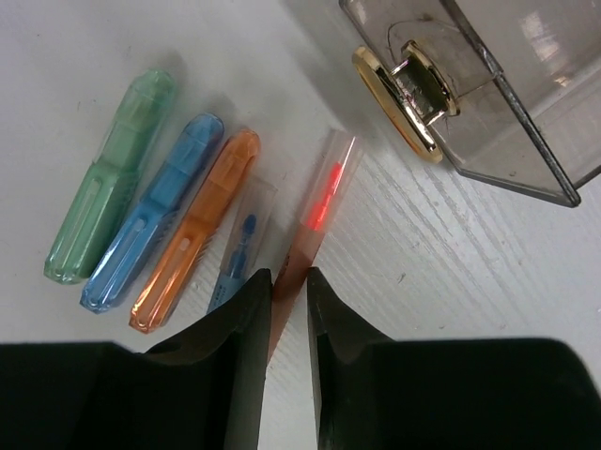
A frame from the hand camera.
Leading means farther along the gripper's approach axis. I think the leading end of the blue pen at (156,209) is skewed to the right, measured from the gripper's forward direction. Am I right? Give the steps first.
Ends: upper (214,115); lower (93,311)
Axis, lower to upper (right, down, forward): [0.55, -0.83, -0.07]
Fingers: [0.00, -0.76, 0.65]
Result: yep

